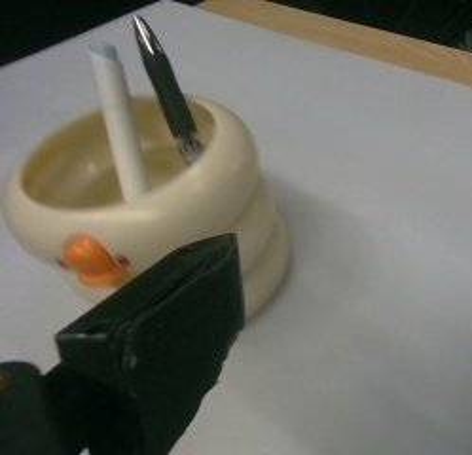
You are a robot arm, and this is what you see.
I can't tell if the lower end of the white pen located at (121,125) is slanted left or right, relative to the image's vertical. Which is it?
right
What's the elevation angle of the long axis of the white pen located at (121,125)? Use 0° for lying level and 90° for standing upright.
53°
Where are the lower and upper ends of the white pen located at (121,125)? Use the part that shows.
(137,198) and (103,44)
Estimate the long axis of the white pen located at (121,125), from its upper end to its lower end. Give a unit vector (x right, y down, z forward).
(0.16, 0.97, 0.17)
